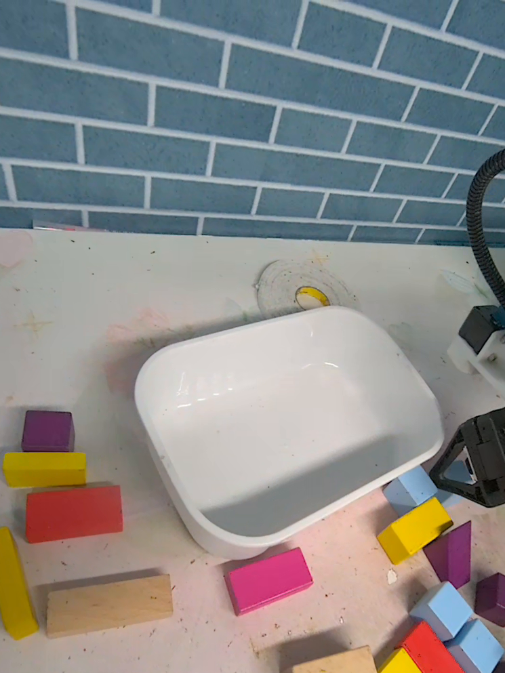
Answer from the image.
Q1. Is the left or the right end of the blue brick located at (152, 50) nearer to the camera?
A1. Left.

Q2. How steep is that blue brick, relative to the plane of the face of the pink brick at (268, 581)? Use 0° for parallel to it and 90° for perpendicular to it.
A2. 2°.

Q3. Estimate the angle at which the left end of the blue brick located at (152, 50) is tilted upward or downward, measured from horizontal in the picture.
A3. Up by 11°.

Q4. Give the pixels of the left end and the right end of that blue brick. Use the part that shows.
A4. (76, 35) and (222, 64)

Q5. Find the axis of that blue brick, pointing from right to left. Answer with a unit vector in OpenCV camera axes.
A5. x=-0.93, y=0.08, z=-0.37

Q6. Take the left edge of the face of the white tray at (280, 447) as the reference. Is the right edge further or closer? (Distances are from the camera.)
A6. Further.

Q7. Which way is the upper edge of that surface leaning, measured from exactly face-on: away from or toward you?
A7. Away.

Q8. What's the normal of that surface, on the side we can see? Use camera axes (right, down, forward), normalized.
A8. x=0.24, y=-0.66, z=-0.71

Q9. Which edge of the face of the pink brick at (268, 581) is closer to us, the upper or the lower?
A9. Lower.

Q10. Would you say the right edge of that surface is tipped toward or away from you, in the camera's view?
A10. Away.

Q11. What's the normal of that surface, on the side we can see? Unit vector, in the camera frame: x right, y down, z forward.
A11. x=0.20, y=-0.65, z=-0.74

